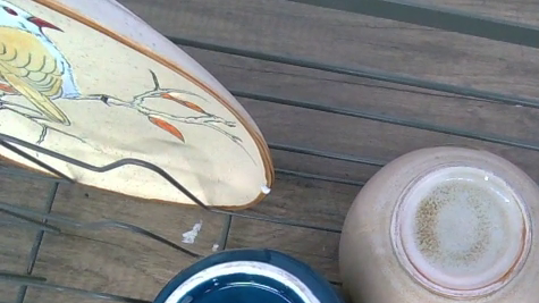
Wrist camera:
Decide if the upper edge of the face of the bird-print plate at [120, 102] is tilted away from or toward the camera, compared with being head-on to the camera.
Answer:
toward the camera
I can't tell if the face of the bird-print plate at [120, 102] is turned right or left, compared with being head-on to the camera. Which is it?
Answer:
left
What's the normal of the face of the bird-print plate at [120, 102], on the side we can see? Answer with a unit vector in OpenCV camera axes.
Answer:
[-0.29, 0.86, -0.41]
